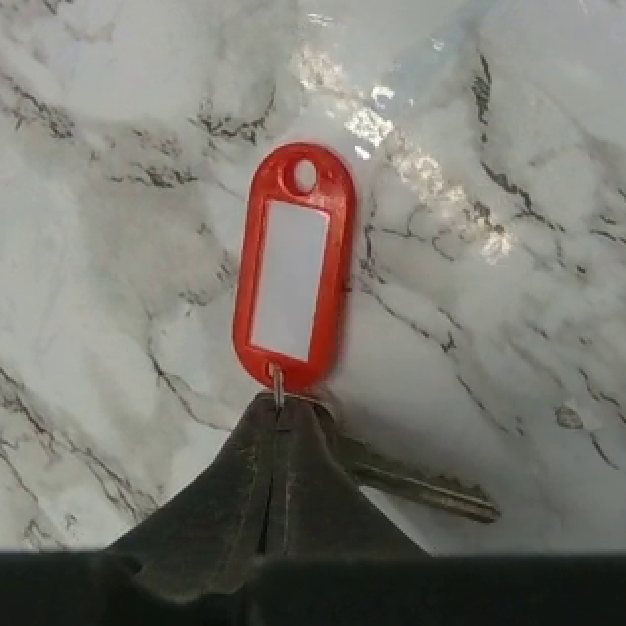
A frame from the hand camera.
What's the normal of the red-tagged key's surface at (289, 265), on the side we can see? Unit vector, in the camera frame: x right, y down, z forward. (-0.47, 0.20, -0.86)
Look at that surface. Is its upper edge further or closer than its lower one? Closer
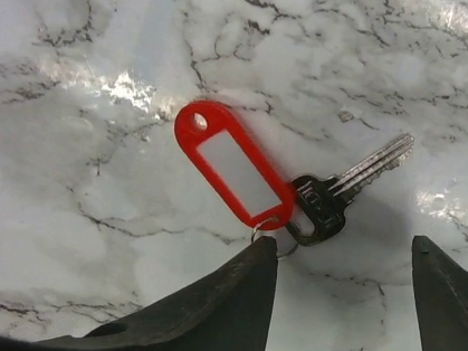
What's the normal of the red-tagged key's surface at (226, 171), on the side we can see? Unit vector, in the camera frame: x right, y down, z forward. (-0.11, 0.35, -0.93)
